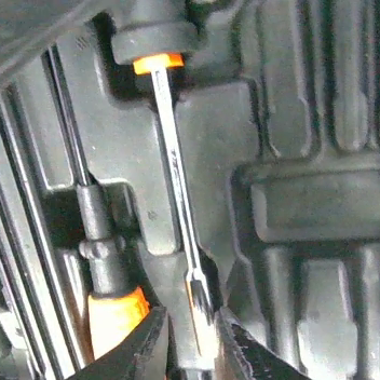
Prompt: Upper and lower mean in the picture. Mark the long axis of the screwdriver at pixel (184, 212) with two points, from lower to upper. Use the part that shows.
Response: (212, 358) and (155, 54)

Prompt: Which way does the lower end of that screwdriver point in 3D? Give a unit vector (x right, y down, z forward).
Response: (0.17, 0.96, 0.23)

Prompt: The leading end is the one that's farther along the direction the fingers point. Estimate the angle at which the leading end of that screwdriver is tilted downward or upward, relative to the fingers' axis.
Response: up by 63 deg

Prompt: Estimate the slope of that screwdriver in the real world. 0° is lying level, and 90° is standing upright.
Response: 2 deg

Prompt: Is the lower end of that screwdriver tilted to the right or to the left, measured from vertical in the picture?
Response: right

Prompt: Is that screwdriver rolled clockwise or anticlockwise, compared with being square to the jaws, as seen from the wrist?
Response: anticlockwise

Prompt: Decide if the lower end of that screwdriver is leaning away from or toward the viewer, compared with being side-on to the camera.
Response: away

